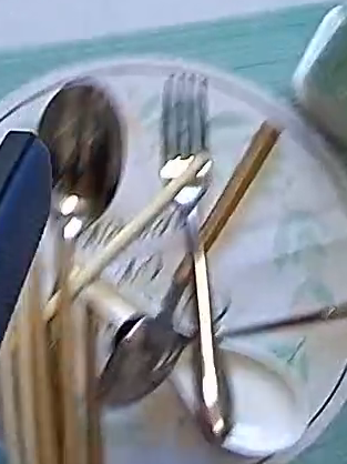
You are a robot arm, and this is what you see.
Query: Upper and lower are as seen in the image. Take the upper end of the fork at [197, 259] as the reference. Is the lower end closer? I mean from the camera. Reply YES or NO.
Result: YES
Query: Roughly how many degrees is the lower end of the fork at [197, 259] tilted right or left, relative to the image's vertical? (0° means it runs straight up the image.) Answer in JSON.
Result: {"direction": "right", "degrees": 6}
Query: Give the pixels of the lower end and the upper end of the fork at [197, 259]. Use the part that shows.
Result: [218, 444] and [178, 72]
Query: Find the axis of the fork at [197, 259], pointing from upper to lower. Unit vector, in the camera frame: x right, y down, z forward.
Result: [0.08, 0.96, -0.27]
